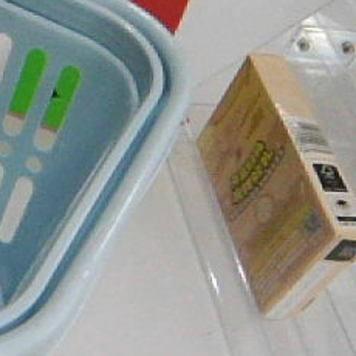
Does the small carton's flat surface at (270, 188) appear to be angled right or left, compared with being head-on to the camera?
Left.
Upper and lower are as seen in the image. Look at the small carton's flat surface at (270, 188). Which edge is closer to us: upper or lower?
Lower.
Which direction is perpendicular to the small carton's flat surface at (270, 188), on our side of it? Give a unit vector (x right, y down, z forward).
[-0.89, -0.08, -0.45]
